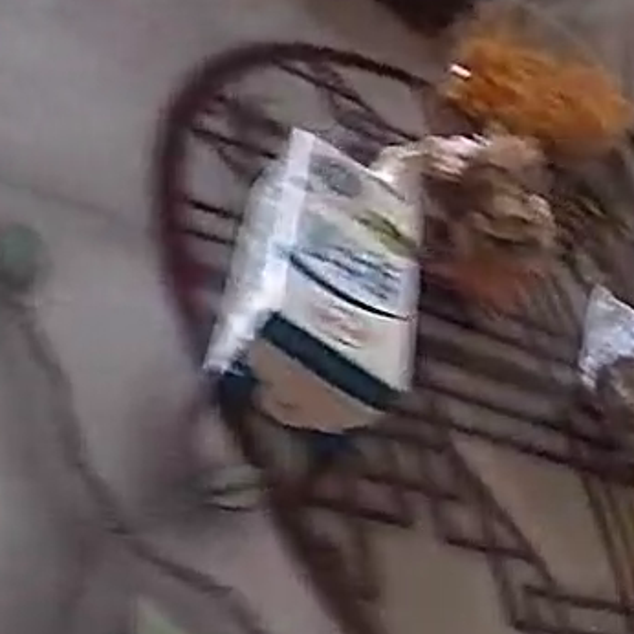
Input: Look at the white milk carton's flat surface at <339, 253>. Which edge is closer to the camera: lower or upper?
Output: Lower
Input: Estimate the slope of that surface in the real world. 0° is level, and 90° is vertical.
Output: 2°
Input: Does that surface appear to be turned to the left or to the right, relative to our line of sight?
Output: Right
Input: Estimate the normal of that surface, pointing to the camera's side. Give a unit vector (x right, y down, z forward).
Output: (0.54, -0.63, -0.56)
